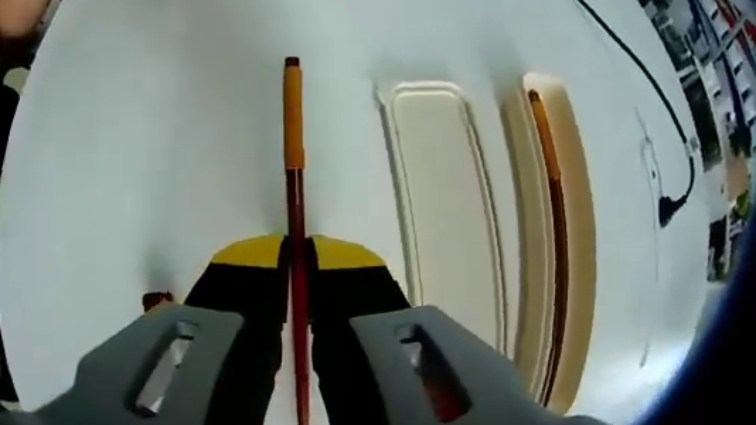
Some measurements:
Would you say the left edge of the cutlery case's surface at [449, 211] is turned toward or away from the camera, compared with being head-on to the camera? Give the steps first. Normal (right, down, forward): x=0.31, y=-0.13, z=-0.94
Result: toward
